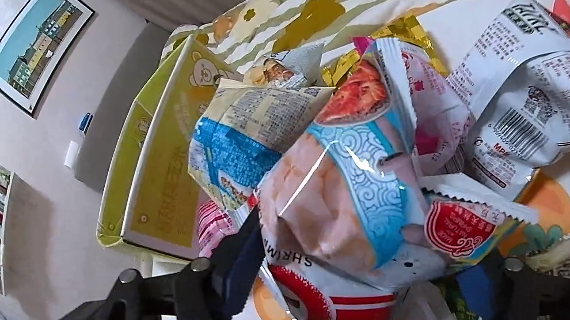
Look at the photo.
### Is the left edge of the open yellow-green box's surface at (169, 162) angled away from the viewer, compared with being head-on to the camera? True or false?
false

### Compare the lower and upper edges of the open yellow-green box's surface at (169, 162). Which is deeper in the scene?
upper

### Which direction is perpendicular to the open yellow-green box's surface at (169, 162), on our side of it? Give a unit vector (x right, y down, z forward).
x=0.78, y=-0.19, z=-0.60

